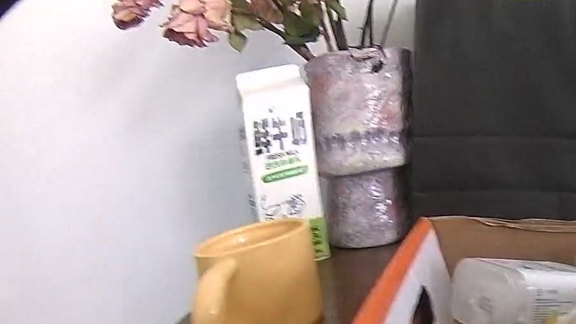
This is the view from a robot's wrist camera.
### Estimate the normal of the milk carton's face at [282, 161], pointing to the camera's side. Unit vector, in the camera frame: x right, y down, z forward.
(0.22, -0.02, -0.97)

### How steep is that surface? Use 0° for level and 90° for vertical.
89°

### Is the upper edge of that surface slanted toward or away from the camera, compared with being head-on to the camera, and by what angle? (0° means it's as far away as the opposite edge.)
Away from the camera by 1°

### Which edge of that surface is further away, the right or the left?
The right edge

